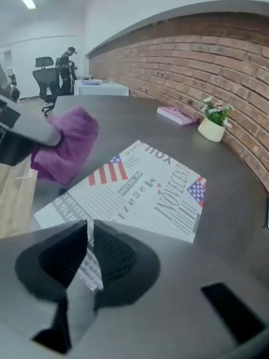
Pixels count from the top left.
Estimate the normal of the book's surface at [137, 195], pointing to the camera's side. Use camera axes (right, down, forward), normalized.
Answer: x=0.29, y=-0.61, z=-0.73
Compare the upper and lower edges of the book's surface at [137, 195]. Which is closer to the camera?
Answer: the lower edge
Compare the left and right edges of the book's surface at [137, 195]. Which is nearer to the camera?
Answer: the left edge
